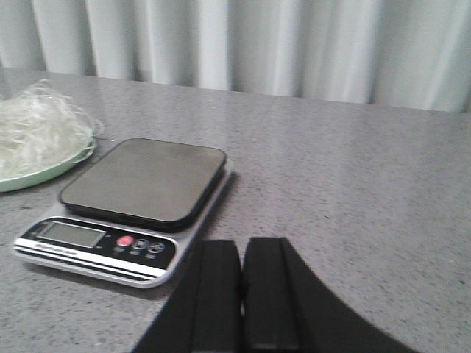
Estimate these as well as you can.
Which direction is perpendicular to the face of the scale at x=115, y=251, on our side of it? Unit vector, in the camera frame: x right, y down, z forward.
(-0.02, -0.79, -0.62)
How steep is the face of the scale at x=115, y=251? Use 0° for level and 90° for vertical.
7°
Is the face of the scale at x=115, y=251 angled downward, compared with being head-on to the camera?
no
